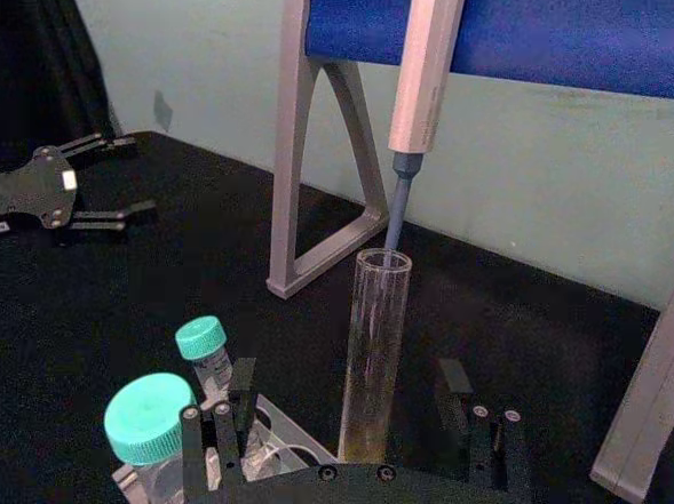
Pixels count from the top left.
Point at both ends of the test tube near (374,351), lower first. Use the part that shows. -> (360,464) and (387,249)
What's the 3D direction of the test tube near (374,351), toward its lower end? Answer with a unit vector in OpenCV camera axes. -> x=-0.07, y=0.91, z=0.40
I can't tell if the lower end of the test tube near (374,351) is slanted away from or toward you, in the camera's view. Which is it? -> away from me
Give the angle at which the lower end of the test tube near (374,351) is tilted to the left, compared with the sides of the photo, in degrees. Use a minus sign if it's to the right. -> 7
